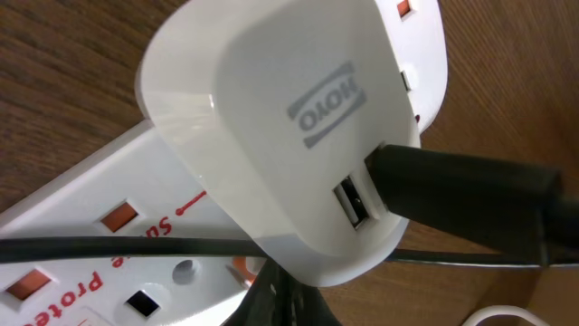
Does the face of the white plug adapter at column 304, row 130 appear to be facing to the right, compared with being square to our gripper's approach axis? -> Yep.
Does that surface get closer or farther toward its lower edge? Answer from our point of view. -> Farther.
